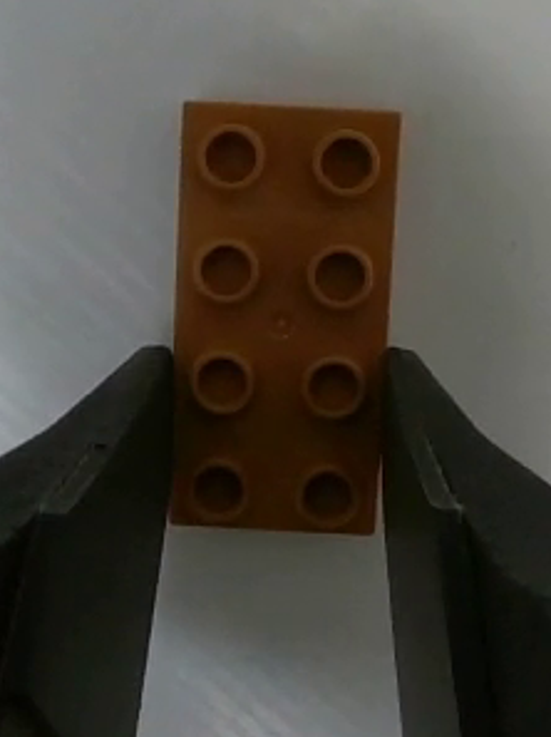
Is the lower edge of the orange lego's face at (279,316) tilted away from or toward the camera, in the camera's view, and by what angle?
Away by 6 degrees.

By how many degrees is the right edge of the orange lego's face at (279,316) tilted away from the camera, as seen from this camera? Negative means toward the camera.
-2

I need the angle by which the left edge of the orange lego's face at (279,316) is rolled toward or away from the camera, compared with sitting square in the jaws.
0 degrees.

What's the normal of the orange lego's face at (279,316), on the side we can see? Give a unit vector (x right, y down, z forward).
(-0.04, 0.16, -0.99)

